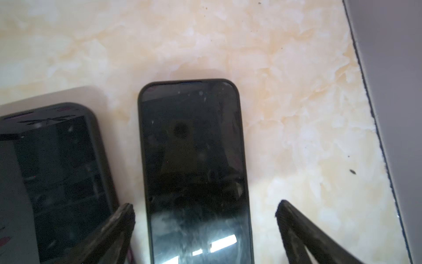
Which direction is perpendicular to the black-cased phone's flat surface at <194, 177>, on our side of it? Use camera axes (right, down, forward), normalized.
(0.21, 0.02, -0.98)

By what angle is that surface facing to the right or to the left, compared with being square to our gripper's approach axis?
Right by 11 degrees

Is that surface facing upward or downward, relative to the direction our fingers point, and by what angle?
Up by 28 degrees

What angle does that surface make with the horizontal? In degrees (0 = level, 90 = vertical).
2 degrees

